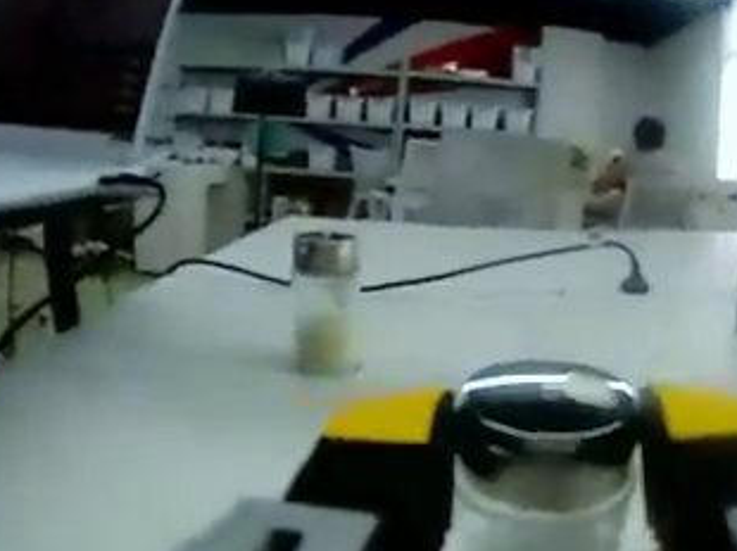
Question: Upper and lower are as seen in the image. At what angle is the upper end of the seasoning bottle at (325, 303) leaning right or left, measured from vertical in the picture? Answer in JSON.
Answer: {"direction": "none", "degrees": 0}

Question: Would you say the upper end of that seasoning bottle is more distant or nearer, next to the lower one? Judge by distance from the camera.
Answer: nearer

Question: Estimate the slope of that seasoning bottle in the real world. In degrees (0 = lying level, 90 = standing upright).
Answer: 88°

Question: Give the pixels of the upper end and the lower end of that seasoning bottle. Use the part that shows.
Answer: (327, 232) and (326, 375)

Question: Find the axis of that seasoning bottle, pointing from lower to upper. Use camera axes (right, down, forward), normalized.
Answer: [0.05, -0.97, -0.22]

